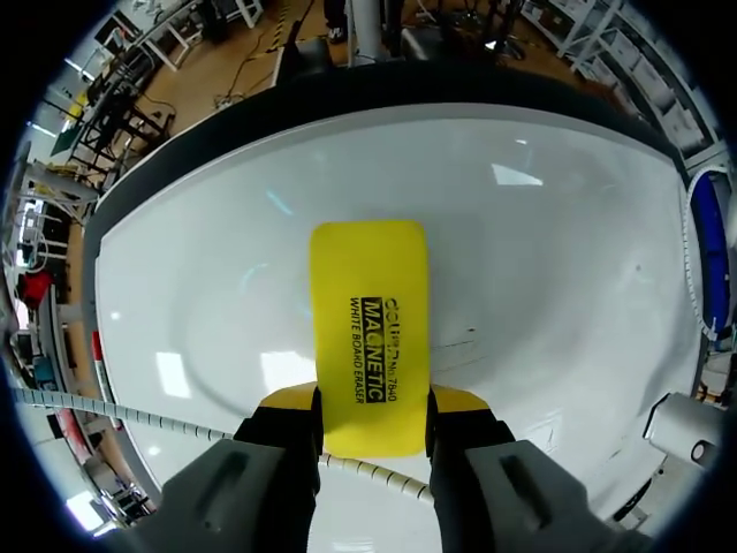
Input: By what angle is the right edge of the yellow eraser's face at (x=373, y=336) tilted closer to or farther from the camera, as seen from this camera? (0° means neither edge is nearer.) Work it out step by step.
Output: Normal (right, down, forward): x=0.01, y=-0.11, z=-0.99
Result: 2° farther
